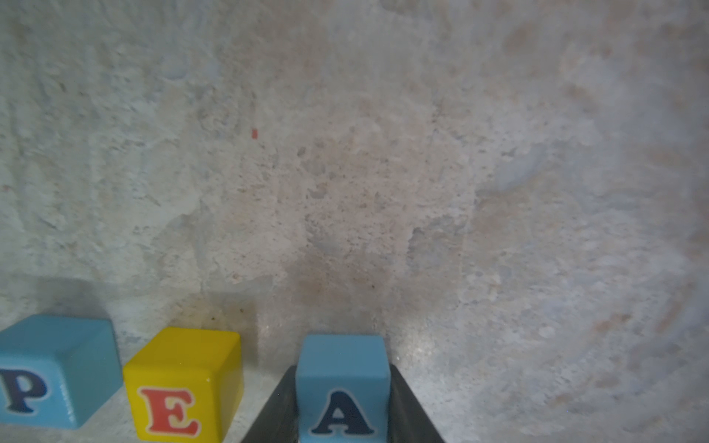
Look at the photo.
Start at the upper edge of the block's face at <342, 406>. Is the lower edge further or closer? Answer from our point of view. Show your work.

Normal (right, down, forward): (0.04, 0.09, -1.00)
Result: further

